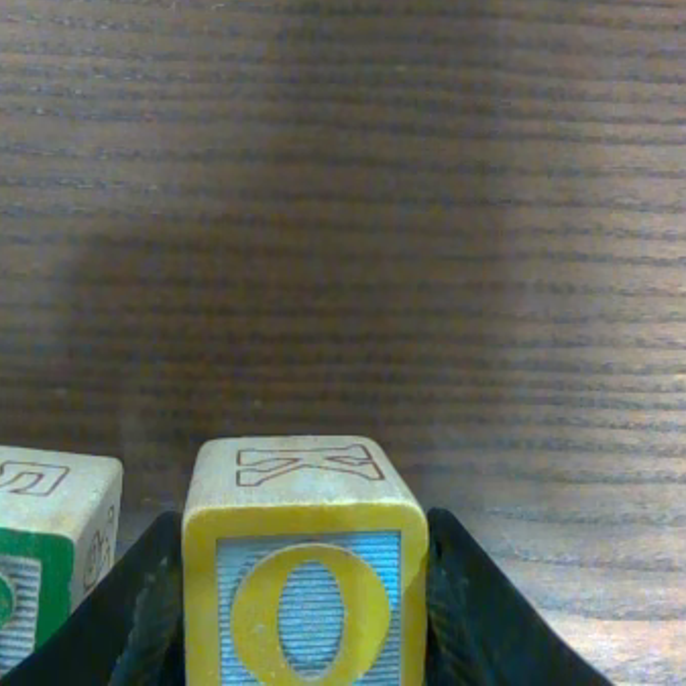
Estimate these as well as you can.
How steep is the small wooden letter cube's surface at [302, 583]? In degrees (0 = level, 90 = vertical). 4 degrees.
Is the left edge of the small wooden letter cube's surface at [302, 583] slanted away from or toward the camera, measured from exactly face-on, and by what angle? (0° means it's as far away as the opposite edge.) 4 degrees toward.
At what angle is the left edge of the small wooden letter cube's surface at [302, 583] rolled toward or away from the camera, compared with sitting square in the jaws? 3 degrees toward.
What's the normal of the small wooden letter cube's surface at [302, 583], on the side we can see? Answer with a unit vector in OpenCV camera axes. [0.12, 0.05, -0.99]
